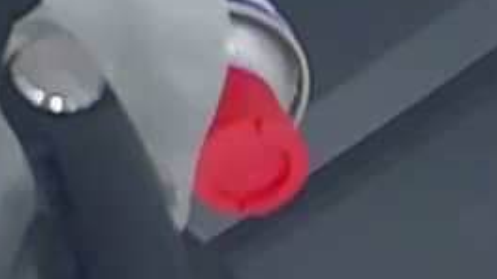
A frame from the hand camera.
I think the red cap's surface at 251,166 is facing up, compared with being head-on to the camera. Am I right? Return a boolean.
false
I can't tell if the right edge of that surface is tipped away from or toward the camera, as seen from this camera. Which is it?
away
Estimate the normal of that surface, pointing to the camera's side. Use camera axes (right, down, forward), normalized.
[0.24, 0.54, -0.81]
